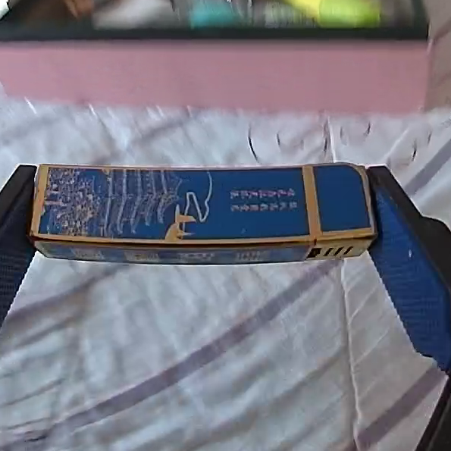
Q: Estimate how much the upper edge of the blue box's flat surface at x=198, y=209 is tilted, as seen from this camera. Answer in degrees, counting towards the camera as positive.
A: -24
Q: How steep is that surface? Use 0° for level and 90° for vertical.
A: 15°.
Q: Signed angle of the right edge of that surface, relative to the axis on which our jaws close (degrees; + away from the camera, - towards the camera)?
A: -2
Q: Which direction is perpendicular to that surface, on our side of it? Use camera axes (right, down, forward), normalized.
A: [0.02, -0.37, -0.93]
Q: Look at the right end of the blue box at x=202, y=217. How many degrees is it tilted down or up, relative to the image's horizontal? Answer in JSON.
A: {"direction": "down", "degrees": 2}
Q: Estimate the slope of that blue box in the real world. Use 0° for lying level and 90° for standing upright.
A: 9°.
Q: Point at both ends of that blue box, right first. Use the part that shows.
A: x=374, y=215 and x=31, y=205
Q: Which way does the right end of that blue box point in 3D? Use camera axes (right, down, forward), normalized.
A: [1.00, 0.02, 0.01]
